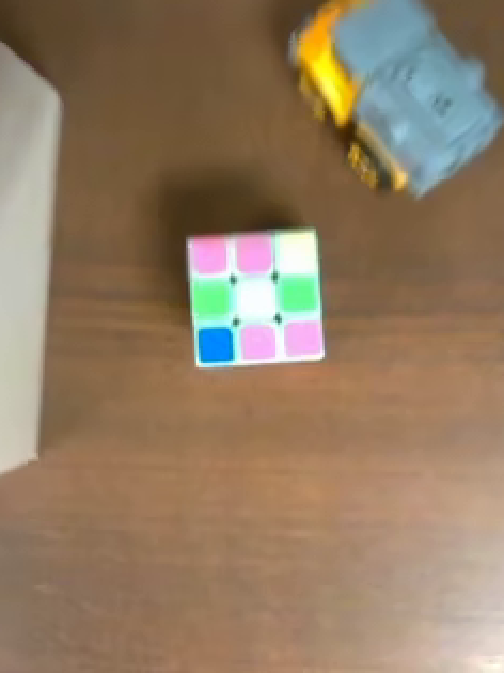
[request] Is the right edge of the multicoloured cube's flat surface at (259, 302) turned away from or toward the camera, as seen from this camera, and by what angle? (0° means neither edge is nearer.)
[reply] Toward by 4°.
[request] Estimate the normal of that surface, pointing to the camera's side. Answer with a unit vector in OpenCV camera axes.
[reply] [-0.09, 0.03, -1.00]
